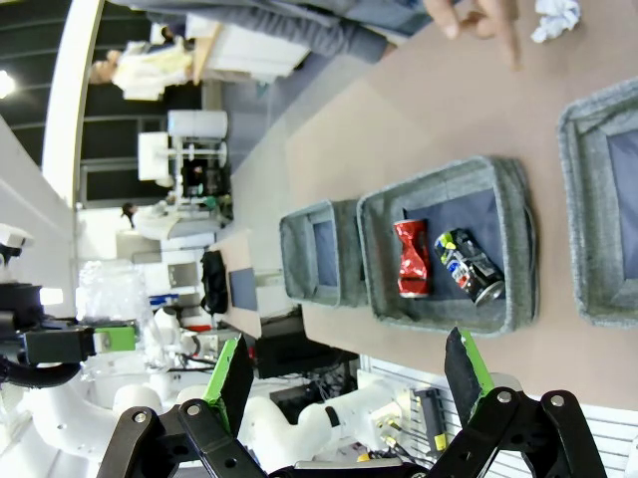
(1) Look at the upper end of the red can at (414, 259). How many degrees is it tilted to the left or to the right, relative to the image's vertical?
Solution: 1° right
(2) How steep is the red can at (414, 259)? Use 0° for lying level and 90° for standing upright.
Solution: 5°
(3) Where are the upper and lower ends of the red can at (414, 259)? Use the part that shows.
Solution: (414, 220) and (413, 298)
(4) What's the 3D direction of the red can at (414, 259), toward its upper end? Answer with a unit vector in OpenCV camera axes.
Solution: (0.02, -1.00, 0.03)
